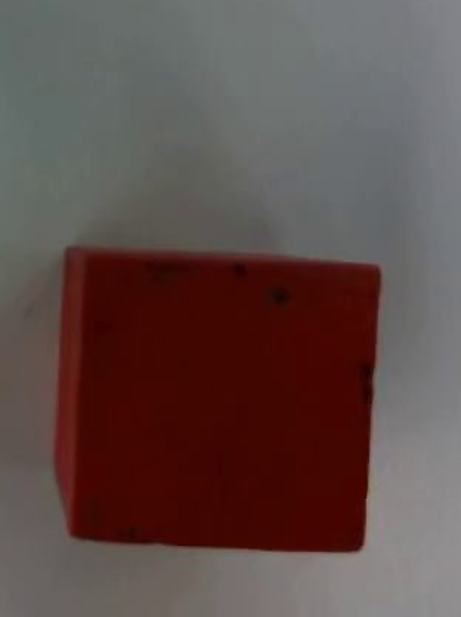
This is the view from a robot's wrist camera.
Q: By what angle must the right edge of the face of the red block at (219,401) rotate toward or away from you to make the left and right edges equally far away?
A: Turn it 13° toward me
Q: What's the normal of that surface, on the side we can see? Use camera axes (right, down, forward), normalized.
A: x=0.24, y=0.02, z=-0.97
